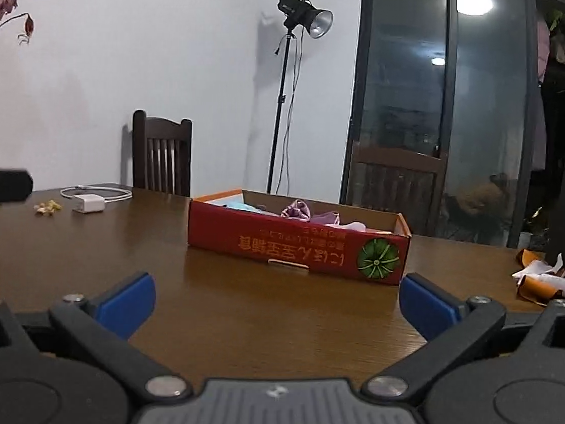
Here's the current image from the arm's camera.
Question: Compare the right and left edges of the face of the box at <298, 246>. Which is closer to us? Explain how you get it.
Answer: Normal (right, down, forward): x=-0.25, y=0.20, z=-0.95
Result: The right edge

